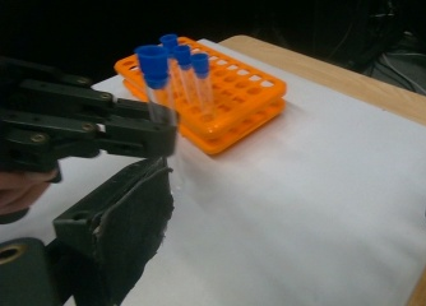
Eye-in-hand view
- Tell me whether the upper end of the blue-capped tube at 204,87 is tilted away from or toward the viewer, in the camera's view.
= Toward.
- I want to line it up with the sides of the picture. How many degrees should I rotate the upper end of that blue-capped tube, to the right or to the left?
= Turn it right by 9°.
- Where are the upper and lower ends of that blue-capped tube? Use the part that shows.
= 198,52 and 209,119
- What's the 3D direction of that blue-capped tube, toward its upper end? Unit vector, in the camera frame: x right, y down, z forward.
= x=-0.11, y=-0.70, z=-0.70
